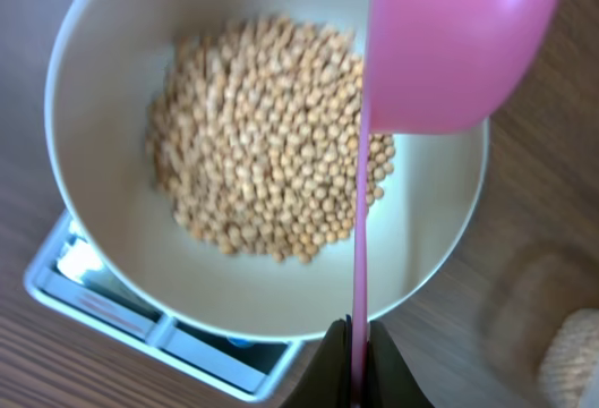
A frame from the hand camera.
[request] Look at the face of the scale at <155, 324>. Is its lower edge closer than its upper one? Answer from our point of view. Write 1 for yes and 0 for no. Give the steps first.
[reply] Normal (right, down, forward): x=0.01, y=0.11, z=-0.99
Result: 0
